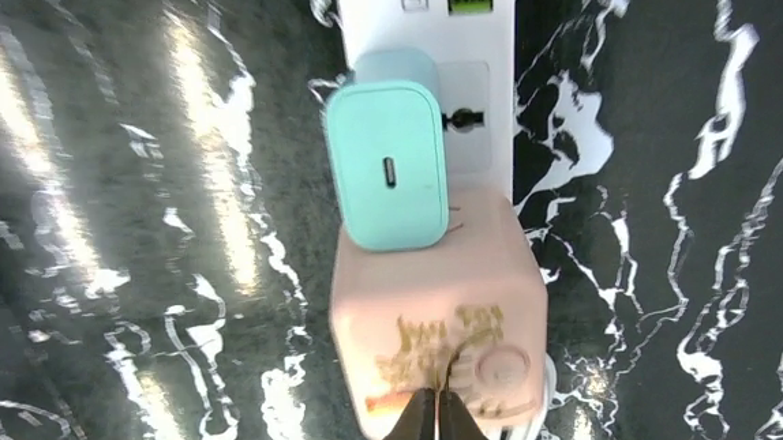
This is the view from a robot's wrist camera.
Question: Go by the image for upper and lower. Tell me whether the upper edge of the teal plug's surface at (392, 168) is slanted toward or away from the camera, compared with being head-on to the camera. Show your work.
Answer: Normal (right, down, forward): (-0.04, 0.41, -0.91)
Result: Toward the camera.

